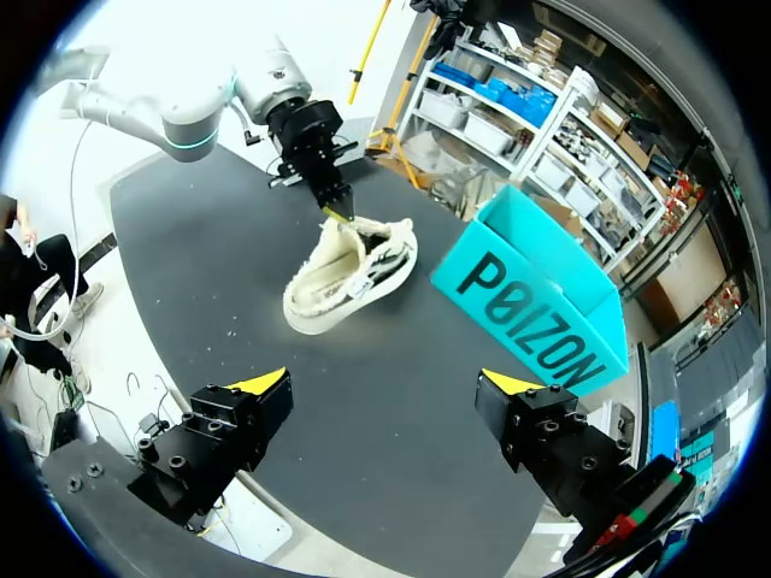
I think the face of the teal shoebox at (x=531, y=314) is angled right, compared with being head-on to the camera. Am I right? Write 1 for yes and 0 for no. 0
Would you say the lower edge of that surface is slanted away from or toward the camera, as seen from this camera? Away
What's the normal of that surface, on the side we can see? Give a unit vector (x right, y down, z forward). [-0.60, 0.50, -0.62]
